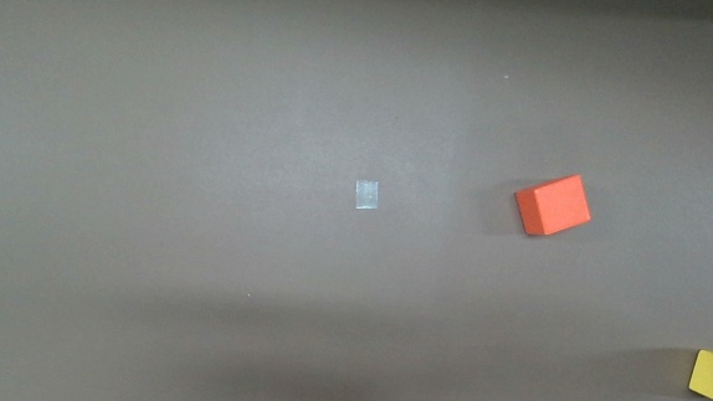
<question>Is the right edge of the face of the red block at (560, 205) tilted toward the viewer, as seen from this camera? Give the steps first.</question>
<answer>Normal (right, down, forward): [0.11, -0.06, -0.99]
Result: nope</answer>
